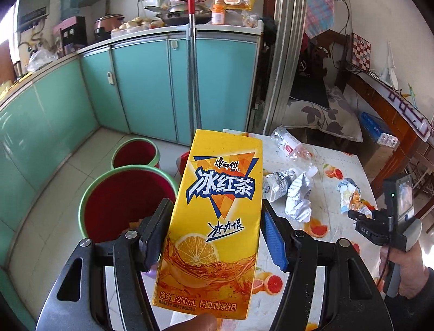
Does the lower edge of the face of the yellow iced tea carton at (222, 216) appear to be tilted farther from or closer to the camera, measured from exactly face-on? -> Closer
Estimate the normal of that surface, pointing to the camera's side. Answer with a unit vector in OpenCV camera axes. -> (0.11, -0.53, -0.84)
